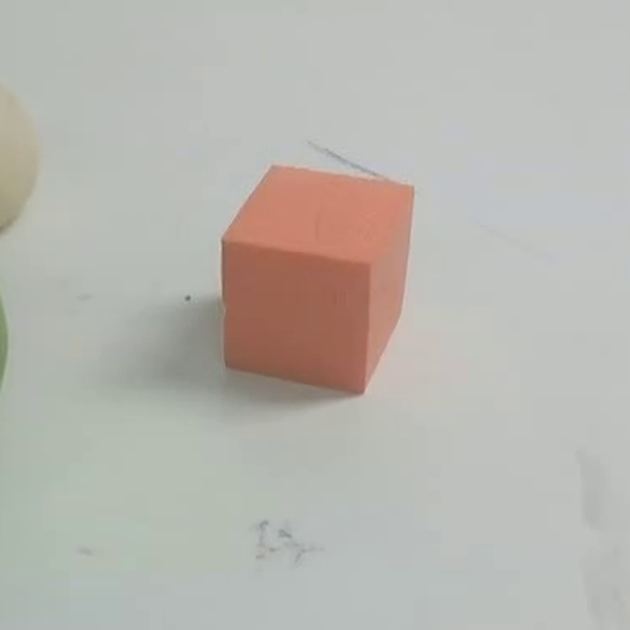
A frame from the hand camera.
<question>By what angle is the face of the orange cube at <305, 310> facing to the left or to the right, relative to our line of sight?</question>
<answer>22° left</answer>
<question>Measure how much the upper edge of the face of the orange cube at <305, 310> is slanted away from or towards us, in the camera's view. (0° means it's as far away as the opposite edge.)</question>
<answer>34° towards</answer>
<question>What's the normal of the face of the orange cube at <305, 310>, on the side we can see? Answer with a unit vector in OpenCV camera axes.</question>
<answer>x=-0.31, y=0.53, z=-0.79</answer>
